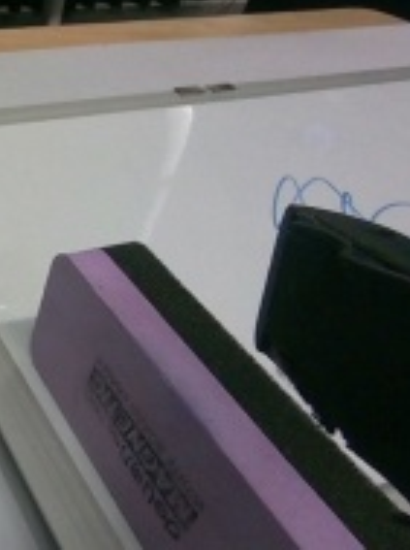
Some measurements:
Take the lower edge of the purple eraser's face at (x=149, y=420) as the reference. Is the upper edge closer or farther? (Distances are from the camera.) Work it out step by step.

Normal (right, down, forward): [-0.74, 0.14, -0.66]
Result: closer

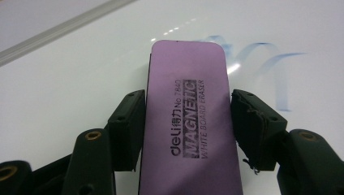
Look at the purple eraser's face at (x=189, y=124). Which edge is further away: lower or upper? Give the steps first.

Normal (right, down, forward): [0.04, -0.42, -0.91]
Result: upper

